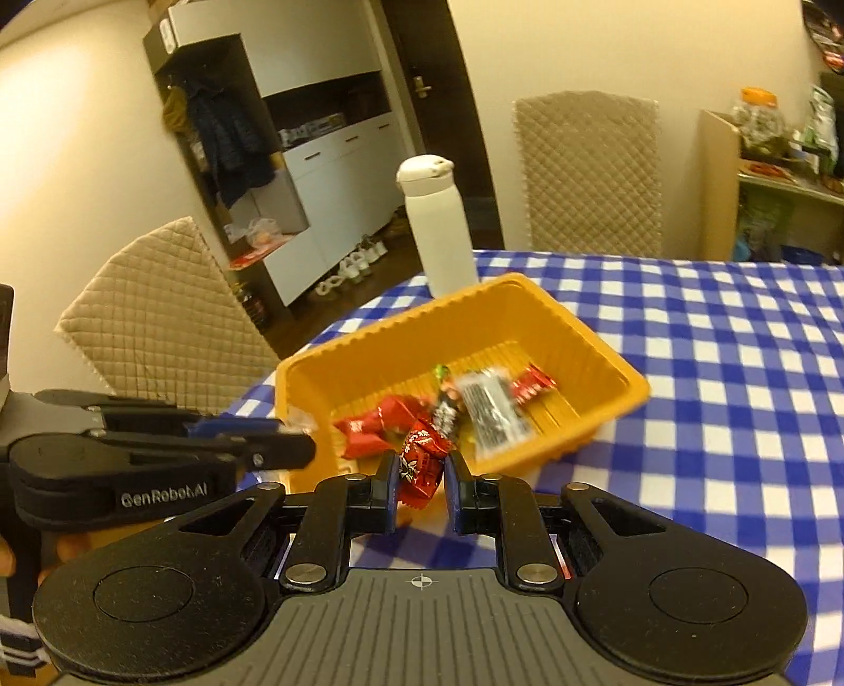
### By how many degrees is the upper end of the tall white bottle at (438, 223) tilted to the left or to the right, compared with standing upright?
0°

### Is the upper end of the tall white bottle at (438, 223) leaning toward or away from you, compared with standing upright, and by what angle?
toward by 1°

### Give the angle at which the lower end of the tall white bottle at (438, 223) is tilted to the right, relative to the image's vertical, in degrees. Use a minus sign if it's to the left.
14

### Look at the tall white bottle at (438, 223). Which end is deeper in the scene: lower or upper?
lower

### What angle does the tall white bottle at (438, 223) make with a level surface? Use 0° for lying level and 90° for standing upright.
89°

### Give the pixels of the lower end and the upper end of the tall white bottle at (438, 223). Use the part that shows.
(455, 292) and (421, 155)

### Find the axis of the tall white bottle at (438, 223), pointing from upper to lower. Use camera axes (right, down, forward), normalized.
x=0.24, y=0.77, z=0.59

